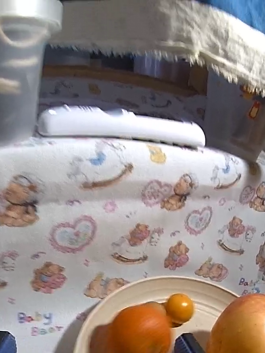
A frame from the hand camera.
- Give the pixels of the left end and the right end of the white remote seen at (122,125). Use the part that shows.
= (37,120) and (205,140)
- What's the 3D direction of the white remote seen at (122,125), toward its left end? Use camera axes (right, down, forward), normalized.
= (-0.94, -0.06, -0.35)
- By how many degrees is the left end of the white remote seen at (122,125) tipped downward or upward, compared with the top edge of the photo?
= upward by 7°
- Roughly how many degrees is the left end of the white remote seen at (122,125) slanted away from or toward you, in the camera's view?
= toward me by 19°
